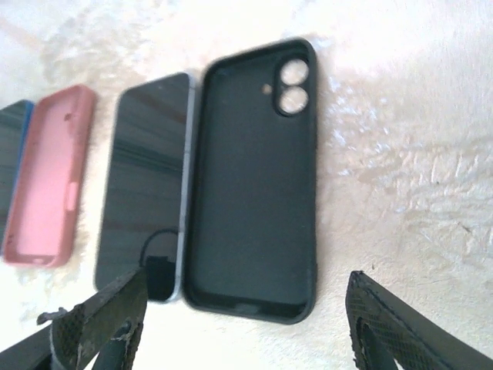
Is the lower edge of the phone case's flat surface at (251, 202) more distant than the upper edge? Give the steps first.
Normal (right, down, forward): [-0.43, -0.24, -0.87]
Result: no
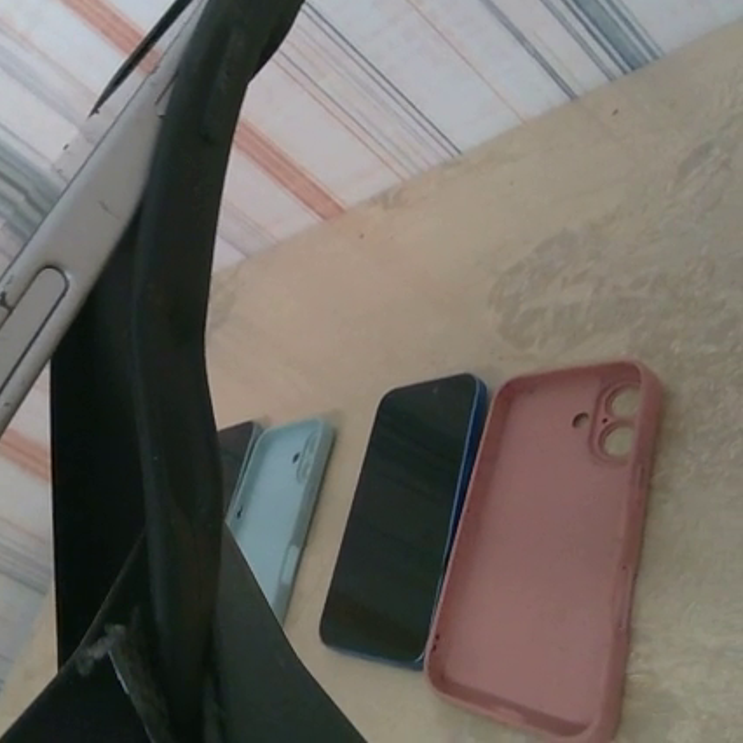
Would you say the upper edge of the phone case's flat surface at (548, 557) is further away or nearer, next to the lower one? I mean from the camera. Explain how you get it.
Normal (right, down, forward): [-0.67, -0.50, -0.55]
Result: further away
